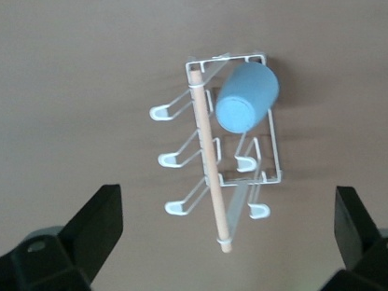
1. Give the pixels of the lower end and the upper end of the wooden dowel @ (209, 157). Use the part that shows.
(226, 252) and (193, 70)
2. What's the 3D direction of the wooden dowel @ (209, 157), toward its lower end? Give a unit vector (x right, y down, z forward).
(0.19, 0.92, 0.35)
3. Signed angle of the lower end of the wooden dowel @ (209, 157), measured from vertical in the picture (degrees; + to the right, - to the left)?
10
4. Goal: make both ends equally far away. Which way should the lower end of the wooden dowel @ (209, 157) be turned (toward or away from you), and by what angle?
Turn it toward me by 24°
